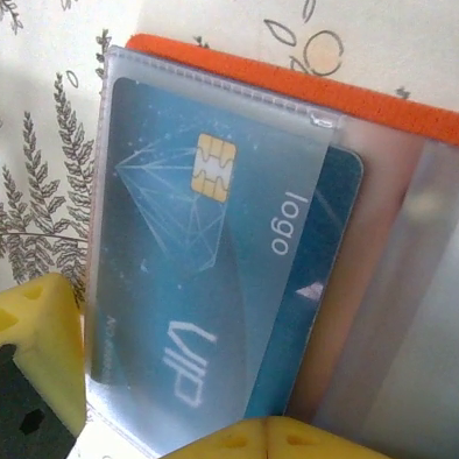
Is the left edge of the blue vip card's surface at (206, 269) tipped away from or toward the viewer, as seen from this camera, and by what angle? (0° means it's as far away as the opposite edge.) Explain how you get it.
Normal (right, down, forward): (-0.59, 0.16, -0.79)
Result: Away by 40°
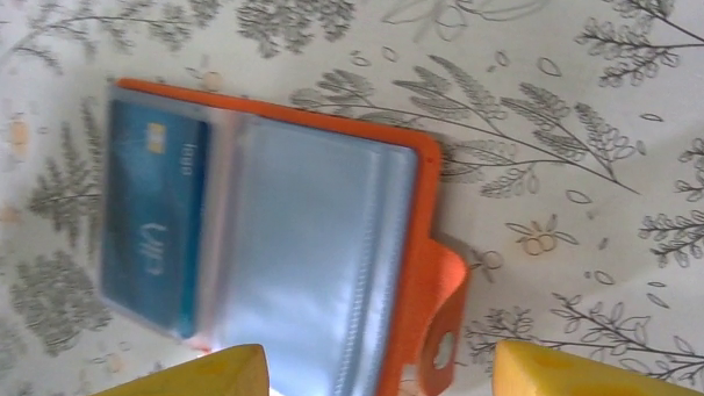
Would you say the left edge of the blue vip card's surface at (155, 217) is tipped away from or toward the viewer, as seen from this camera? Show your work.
Normal (right, down, forward): (-0.48, 0.11, -0.87)
Result: Away
